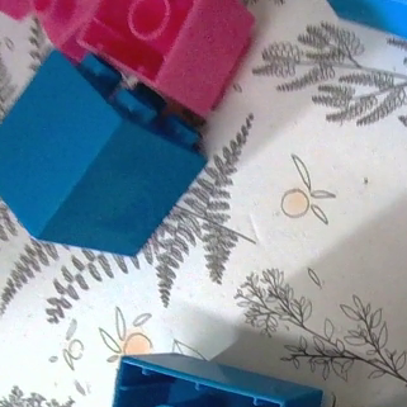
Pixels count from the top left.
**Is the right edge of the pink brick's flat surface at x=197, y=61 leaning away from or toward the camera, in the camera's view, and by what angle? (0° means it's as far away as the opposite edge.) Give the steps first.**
Normal (right, down, forward): [0.66, 0.43, -0.61]
Result: away by 43 degrees

